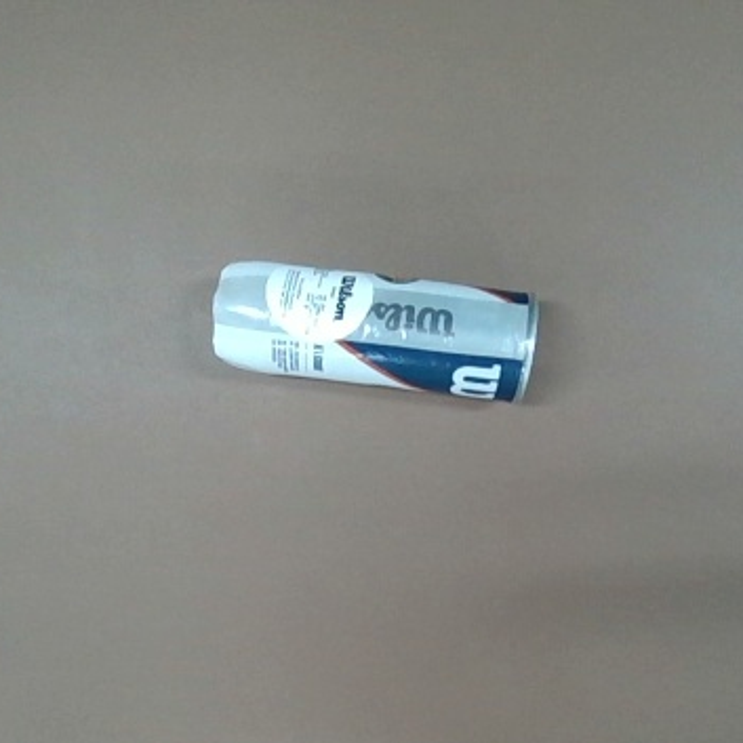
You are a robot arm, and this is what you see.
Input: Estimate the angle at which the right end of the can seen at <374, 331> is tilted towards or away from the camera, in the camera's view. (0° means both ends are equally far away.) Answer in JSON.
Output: {"direction": "towards", "degrees": 3}
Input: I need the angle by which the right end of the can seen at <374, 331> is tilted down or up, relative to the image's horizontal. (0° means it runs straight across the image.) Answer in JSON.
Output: {"direction": "down", "degrees": 6}
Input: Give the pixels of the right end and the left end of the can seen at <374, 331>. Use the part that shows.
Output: <534, 350> and <212, 313>
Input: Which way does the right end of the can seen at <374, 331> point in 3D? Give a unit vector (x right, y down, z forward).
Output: x=0.99, y=0.11, z=-0.05
